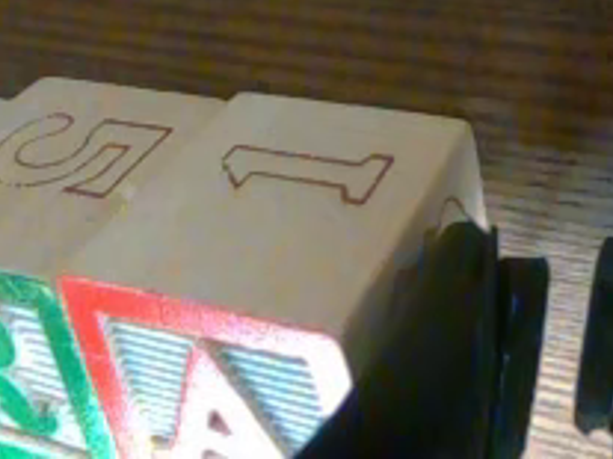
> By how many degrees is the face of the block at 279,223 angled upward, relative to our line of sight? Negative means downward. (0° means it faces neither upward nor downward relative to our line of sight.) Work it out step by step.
Normal (right, down, forward): x=-0.21, y=-0.72, z=-0.66
Result: 48
